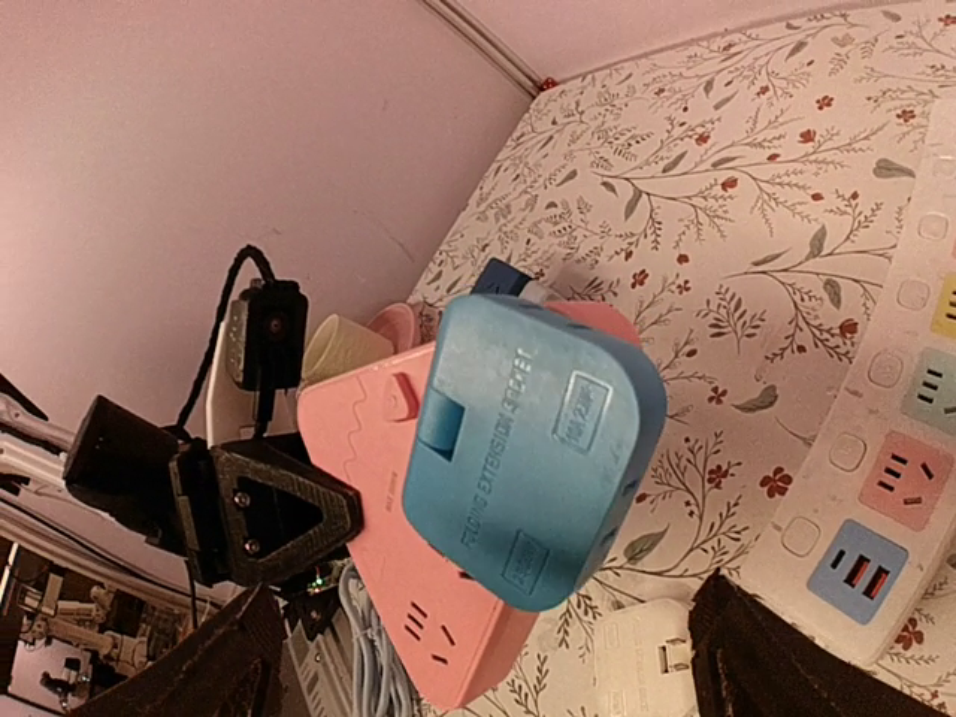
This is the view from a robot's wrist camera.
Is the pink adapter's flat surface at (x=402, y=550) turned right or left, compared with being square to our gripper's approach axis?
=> Left
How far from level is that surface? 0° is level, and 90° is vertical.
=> 34 deg
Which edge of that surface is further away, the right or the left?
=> The left edge
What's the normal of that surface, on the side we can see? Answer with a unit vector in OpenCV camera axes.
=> [-0.64, 0.06, -0.76]
